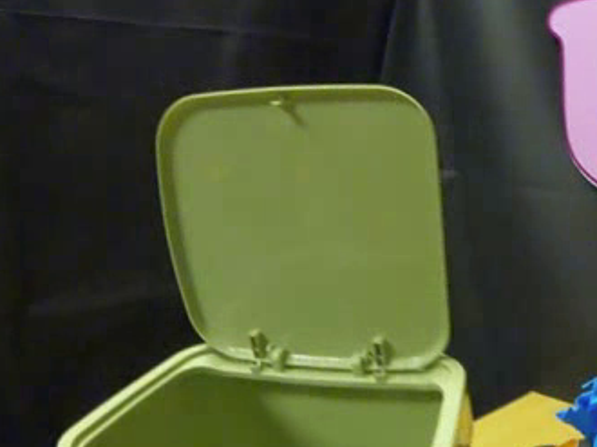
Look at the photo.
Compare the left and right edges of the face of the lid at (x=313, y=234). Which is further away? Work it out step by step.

Normal (right, down, forward): x=-0.40, y=0.24, z=-0.88
Result: The left edge.

